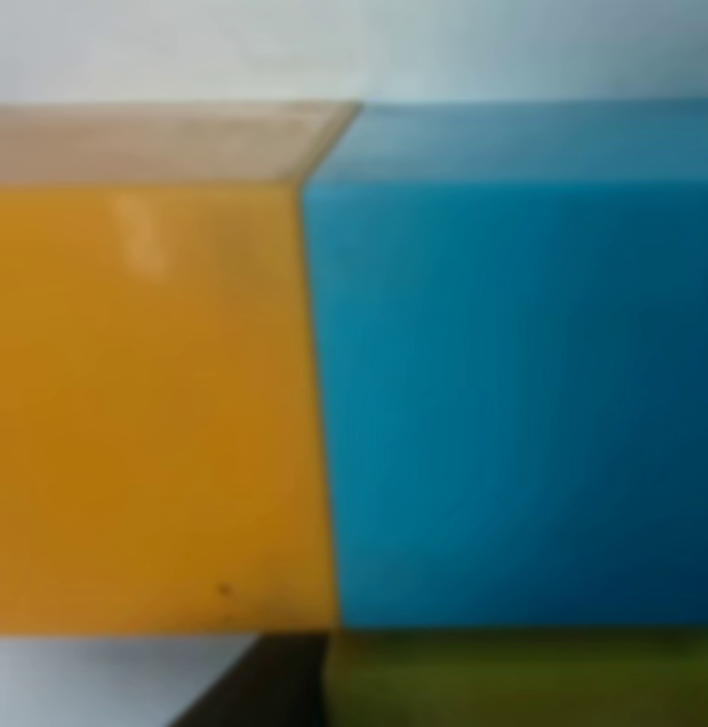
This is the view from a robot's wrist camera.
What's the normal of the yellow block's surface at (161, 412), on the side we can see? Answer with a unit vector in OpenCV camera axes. (-0.11, 0.38, -0.92)
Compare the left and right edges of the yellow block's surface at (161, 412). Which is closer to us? Right.
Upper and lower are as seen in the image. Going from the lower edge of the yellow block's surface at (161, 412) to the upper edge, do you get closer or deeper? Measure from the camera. Closer.
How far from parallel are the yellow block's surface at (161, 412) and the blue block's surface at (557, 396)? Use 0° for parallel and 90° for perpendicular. 1°.
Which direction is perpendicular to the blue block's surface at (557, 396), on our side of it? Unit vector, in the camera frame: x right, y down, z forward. (-0.09, 0.38, -0.92)
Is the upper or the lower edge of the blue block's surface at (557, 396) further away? Lower.
